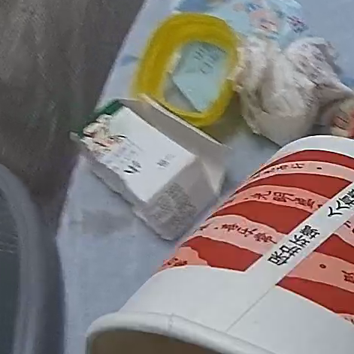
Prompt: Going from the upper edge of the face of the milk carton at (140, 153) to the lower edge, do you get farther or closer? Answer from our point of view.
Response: Closer.

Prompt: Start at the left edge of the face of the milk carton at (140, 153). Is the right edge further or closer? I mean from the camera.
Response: Closer.

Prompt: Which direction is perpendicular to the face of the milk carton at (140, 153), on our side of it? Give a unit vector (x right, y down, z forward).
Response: [-0.26, -0.63, -0.73]

